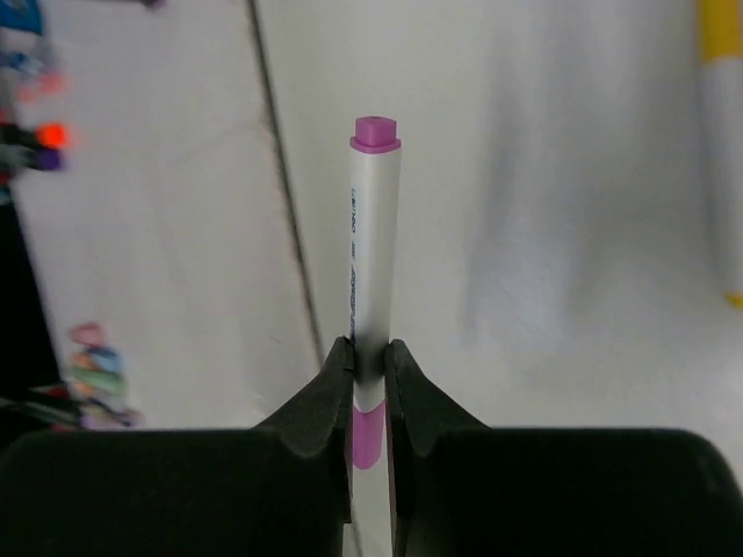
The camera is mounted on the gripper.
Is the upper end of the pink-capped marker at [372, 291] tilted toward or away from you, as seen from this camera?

Toward

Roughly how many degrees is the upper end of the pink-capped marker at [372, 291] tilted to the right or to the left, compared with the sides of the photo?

2° right

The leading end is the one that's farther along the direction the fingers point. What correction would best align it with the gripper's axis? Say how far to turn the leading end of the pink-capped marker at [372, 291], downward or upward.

Turn it 70° down

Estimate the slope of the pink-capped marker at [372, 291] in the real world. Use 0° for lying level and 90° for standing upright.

11°

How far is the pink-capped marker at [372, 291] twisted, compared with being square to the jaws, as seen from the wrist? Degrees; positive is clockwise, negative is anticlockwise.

2

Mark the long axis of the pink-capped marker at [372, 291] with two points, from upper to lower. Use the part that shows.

[377, 116] and [366, 468]

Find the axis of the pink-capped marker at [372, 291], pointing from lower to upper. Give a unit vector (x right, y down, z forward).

x=0.03, y=-0.88, z=-0.48

